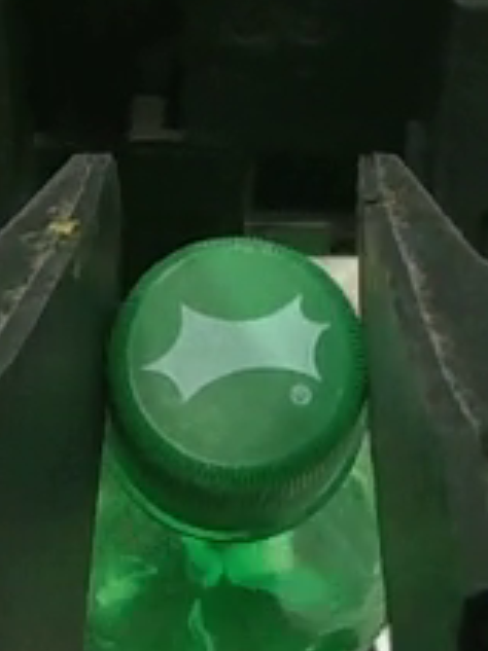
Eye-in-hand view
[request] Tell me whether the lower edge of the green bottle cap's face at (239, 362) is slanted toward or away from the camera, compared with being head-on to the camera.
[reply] toward
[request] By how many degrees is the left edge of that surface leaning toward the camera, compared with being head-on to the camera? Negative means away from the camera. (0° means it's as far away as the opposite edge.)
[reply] -3
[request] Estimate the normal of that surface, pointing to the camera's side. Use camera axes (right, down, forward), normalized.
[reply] [-0.04, -0.38, -0.92]
